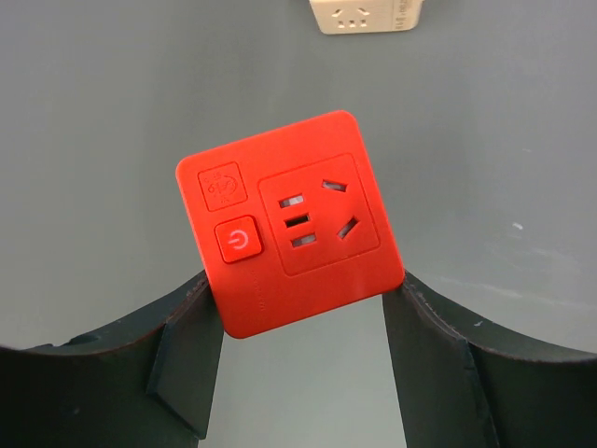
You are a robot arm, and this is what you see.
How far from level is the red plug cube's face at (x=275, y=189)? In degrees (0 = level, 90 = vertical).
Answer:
20 degrees.
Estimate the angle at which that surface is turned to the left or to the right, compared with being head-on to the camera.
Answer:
To the right by 1 degree.
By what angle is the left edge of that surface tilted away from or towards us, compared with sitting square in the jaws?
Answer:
Towards us by 6 degrees.
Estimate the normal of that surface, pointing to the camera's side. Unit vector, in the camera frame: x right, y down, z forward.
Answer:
(0.07, -0.05, -1.00)
